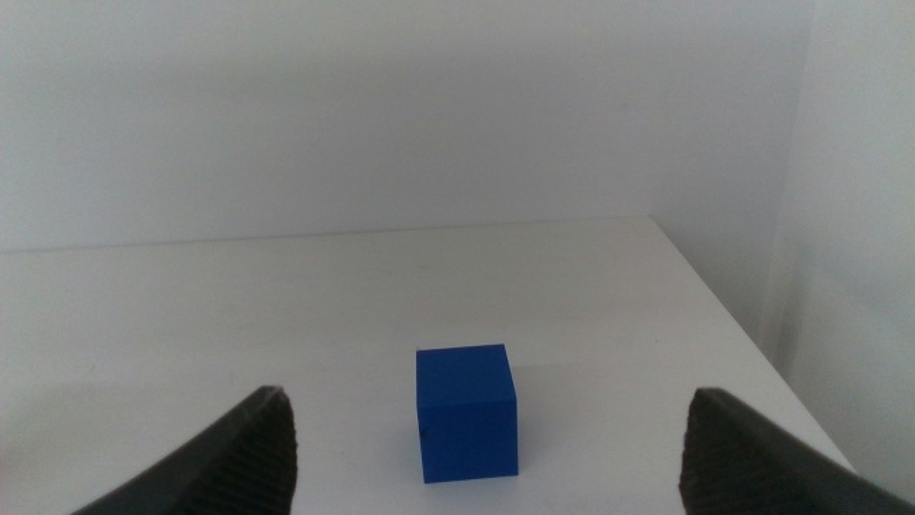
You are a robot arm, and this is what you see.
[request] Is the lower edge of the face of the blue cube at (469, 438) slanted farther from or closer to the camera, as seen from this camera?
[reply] Farther from the camera.
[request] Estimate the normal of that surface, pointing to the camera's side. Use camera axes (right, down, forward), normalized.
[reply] (0.08, 0.44, -0.90)
